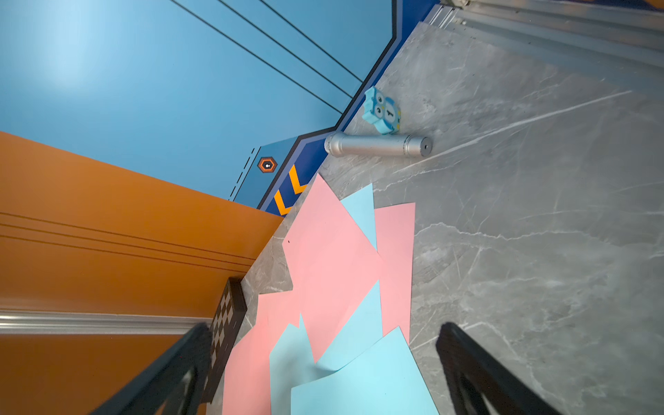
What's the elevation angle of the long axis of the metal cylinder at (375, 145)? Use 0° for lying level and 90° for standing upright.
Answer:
3 degrees
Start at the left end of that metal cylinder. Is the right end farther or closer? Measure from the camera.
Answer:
Closer
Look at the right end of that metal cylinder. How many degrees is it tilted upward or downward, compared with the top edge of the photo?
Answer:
2 degrees down
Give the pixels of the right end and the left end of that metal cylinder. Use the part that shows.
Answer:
(432, 147) and (324, 144)
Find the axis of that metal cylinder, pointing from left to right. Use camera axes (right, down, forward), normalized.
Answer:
(0.56, 0.22, -0.80)
